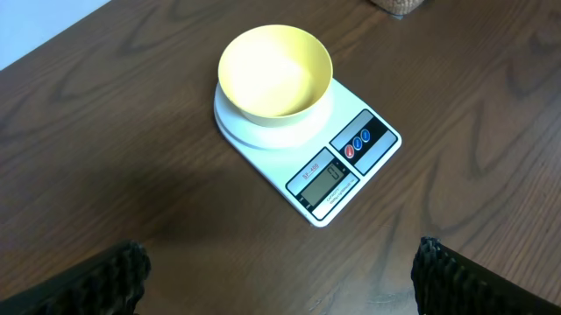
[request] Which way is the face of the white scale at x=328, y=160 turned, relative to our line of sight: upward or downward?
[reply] up
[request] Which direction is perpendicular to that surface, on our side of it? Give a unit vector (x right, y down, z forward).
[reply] x=0.06, y=-0.31, z=-0.95
